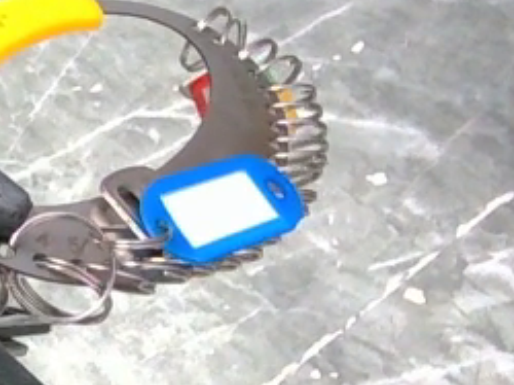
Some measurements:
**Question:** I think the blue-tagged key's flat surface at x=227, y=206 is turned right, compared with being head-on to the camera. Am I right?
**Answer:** Yes.

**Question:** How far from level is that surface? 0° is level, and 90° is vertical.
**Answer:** 52 degrees.

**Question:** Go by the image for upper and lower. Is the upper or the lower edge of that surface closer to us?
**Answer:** Lower.

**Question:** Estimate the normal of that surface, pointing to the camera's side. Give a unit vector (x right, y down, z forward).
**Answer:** [0.54, -0.50, -0.68]

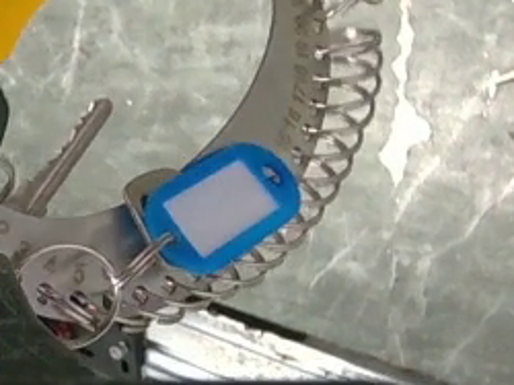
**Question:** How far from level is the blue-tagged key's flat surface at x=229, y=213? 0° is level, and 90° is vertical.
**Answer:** 54 degrees.

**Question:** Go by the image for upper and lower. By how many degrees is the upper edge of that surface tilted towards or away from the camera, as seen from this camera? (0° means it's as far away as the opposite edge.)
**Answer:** Towards by 1 degree.

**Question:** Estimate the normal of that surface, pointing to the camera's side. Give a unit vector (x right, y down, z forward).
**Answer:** [0.31, 0.00, -0.95]

